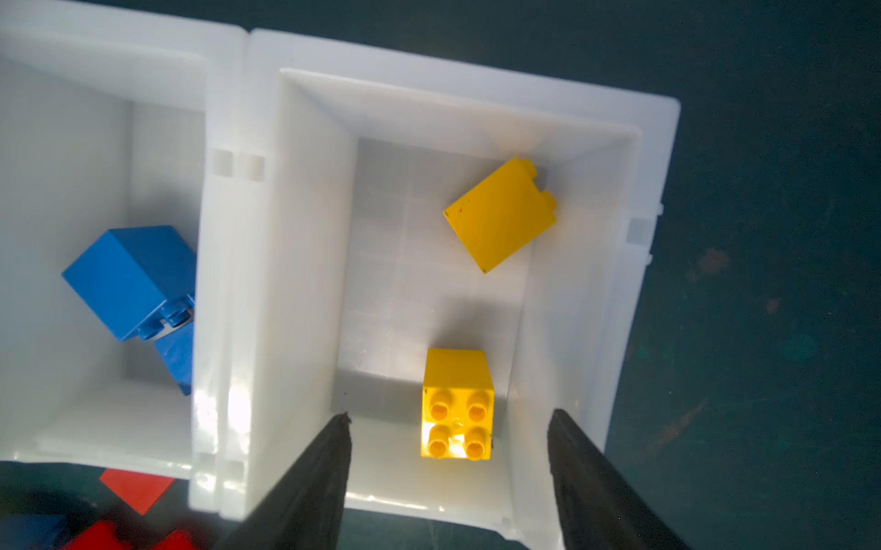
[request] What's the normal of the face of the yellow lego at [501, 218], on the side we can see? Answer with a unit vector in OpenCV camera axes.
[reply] (-0.01, 0.19, -0.98)
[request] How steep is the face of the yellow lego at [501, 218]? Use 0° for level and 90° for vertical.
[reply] 1°
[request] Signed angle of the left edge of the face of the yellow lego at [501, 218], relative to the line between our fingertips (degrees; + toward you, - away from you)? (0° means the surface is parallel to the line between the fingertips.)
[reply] -1
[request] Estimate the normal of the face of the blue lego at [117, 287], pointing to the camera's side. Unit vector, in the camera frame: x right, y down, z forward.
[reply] (0.00, 0.18, -0.98)
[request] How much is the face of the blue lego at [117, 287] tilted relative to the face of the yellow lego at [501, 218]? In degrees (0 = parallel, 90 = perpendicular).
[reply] 1°
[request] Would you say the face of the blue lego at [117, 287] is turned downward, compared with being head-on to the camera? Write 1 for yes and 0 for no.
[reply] 1
